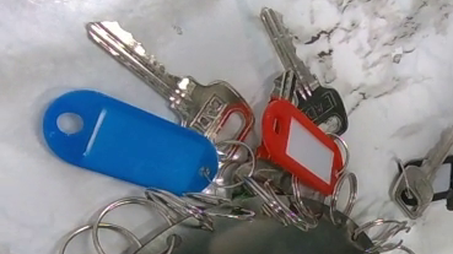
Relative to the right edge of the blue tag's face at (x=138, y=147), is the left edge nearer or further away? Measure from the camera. nearer
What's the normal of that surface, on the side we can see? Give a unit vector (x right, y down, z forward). [0.34, 0.08, -0.94]
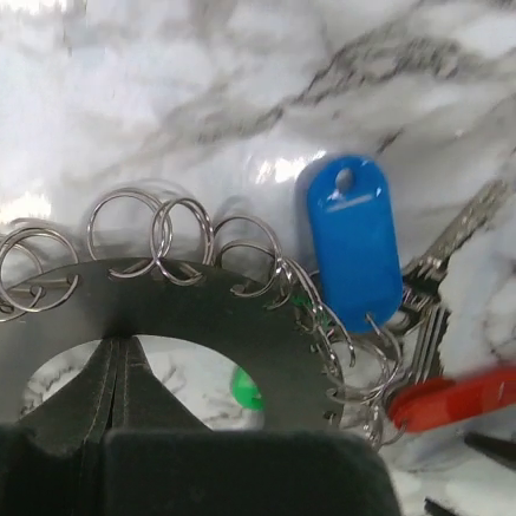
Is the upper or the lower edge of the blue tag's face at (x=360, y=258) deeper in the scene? lower
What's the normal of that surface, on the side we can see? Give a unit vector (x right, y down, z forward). [0.16, 0.31, -0.94]
